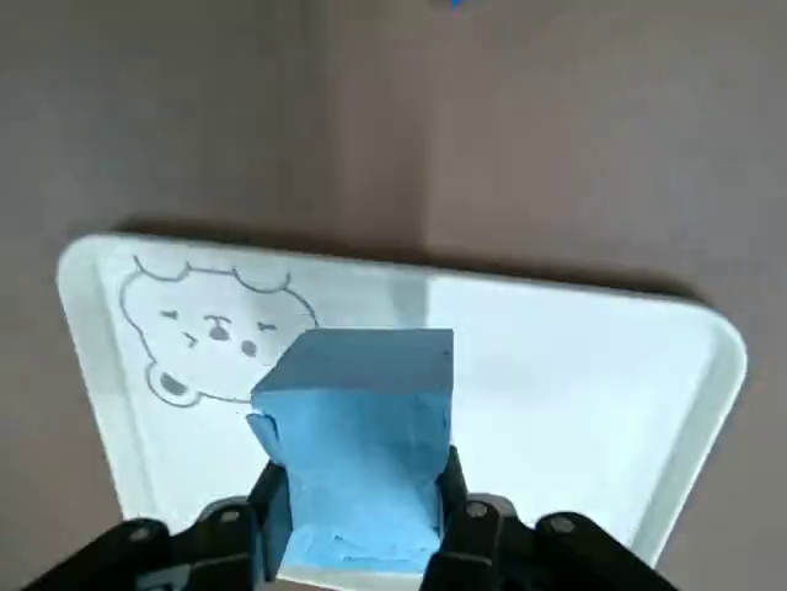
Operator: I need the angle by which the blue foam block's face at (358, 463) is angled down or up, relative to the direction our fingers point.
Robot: Down by 13 deg
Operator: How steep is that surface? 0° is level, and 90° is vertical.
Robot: 8 deg
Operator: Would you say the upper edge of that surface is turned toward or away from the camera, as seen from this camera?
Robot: Toward
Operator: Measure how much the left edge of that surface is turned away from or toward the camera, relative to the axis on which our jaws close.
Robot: Away by 3 deg
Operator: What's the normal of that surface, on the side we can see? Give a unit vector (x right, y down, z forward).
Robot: x=-0.07, y=0.33, z=-0.94
